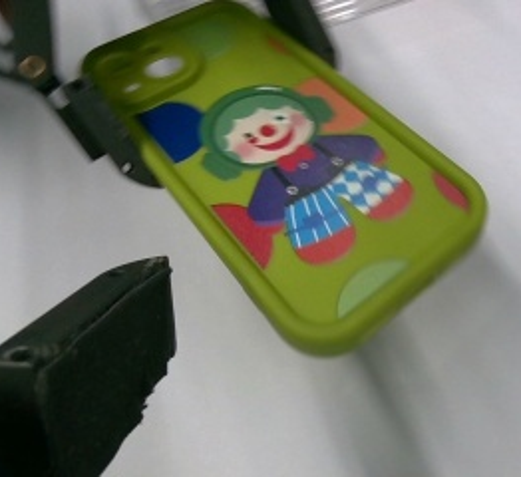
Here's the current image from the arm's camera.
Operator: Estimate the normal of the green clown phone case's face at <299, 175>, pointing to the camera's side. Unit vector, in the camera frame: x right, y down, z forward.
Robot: [-0.16, -0.49, -0.86]
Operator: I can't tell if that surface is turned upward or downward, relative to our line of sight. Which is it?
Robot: up
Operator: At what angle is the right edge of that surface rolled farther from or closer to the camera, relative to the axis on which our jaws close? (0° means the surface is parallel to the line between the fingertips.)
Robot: 0 deg
